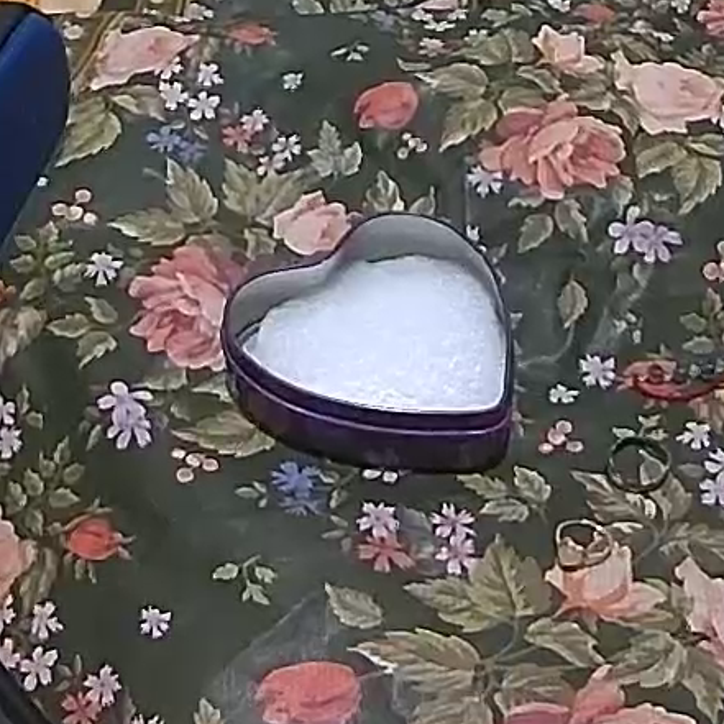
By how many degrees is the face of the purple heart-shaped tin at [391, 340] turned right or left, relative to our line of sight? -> 7° left
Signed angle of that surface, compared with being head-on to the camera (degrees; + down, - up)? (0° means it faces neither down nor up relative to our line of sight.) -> -41
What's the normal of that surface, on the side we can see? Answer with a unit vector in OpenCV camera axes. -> [-0.10, -0.64, -0.76]
